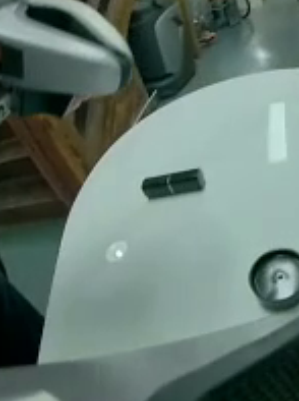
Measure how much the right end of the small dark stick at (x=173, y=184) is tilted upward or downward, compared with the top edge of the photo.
10 degrees upward.
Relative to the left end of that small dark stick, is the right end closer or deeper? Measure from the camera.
Closer.
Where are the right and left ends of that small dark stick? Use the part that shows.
(x=203, y=179) and (x=141, y=190)
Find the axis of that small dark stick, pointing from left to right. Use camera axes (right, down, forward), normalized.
(0.86, -0.15, -0.49)
